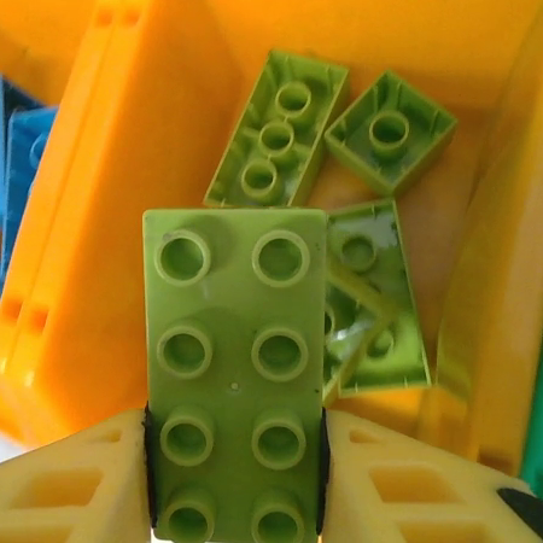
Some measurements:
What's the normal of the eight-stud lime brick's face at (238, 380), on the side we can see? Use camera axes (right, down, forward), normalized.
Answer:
(0.03, 0.11, -0.99)
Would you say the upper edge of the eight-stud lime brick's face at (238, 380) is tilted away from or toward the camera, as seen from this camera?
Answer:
toward
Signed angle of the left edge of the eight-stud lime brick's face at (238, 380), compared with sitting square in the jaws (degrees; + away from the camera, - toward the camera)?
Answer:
3
